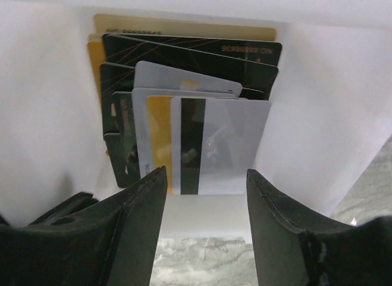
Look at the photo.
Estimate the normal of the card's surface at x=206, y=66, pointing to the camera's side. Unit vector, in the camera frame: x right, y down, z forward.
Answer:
x=-0.03, y=0.53, z=-0.85
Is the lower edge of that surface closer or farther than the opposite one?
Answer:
farther
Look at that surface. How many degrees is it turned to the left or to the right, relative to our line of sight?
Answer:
0 degrees
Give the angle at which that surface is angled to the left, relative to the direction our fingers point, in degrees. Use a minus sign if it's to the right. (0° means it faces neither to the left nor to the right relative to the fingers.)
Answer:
-2
